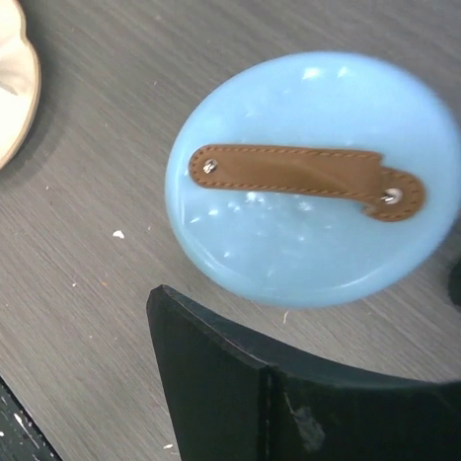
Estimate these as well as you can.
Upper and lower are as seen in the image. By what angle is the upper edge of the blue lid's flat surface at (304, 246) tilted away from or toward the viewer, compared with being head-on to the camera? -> 3° toward.
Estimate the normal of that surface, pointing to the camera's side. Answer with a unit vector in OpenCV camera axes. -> [-0.09, 0.01, -1.00]
